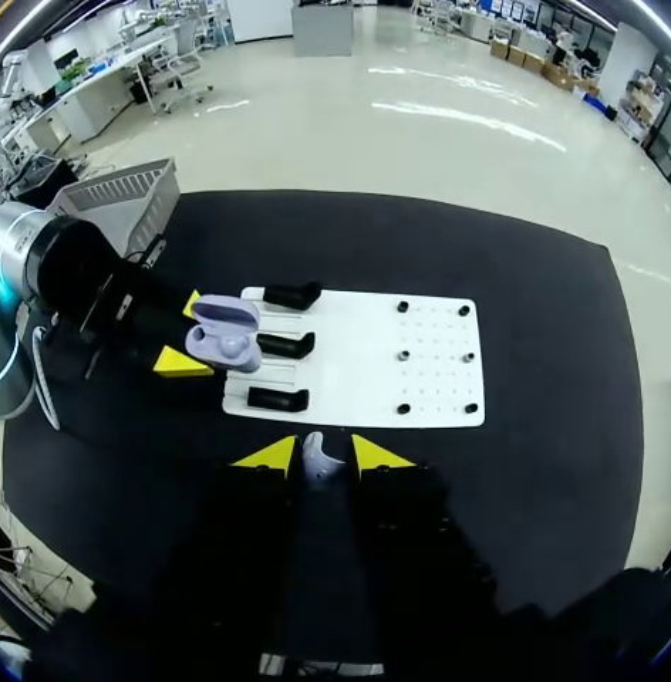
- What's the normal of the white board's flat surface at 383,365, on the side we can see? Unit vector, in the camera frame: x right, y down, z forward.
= (0.00, -0.33, -0.94)
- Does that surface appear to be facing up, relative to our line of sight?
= yes
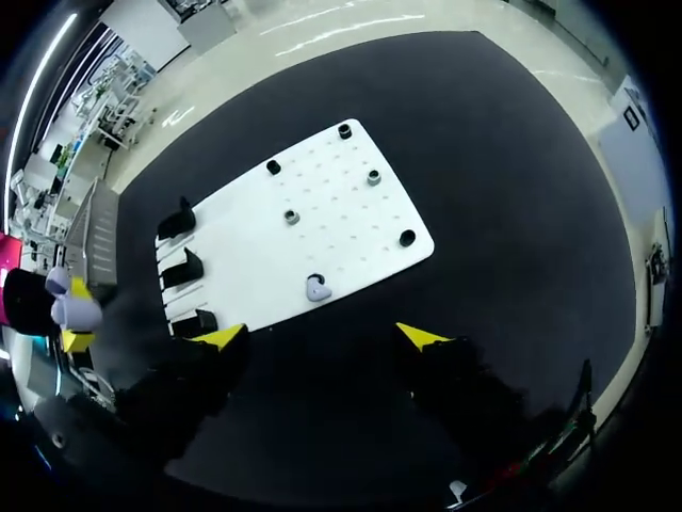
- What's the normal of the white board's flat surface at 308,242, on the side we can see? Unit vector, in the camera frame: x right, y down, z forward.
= (-0.17, -0.17, -0.97)
